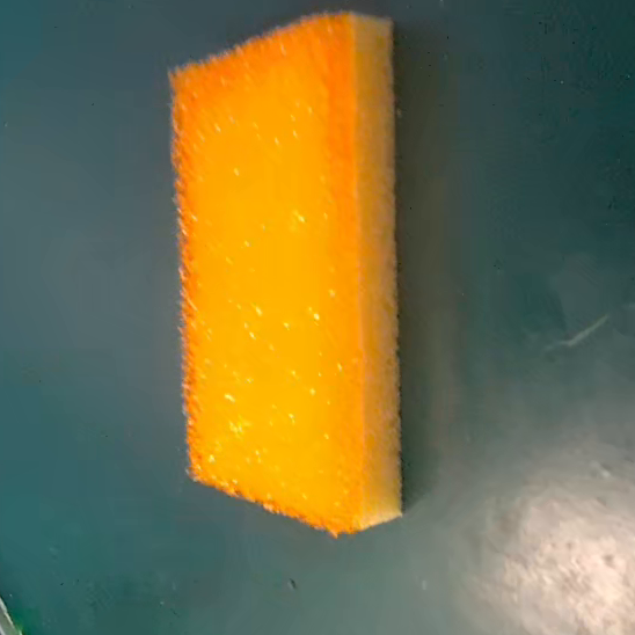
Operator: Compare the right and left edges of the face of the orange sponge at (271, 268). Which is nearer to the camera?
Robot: The right edge.
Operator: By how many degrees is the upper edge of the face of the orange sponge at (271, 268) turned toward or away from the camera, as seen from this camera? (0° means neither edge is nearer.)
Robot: 4° toward the camera.
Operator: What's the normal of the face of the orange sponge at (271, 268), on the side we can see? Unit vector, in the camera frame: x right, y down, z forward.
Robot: x=-0.72, y=0.08, z=-0.69
